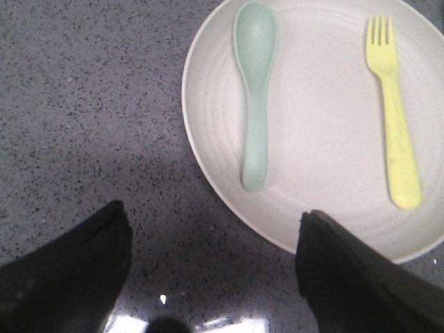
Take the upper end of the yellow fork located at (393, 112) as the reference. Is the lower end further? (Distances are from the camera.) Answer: no
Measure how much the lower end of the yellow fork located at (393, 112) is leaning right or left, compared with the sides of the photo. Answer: right by 10 degrees
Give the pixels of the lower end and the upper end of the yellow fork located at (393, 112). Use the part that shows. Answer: (409, 208) and (377, 15)
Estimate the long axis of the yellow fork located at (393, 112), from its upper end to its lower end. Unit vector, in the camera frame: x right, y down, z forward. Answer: (-0.02, 0.96, -0.30)
